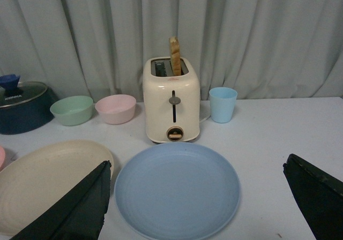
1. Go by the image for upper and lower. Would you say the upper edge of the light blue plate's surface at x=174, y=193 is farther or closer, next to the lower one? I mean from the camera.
farther
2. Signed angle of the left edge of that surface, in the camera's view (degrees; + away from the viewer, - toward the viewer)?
1
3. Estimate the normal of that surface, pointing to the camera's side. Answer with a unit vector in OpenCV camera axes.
[-0.03, -0.84, -0.55]
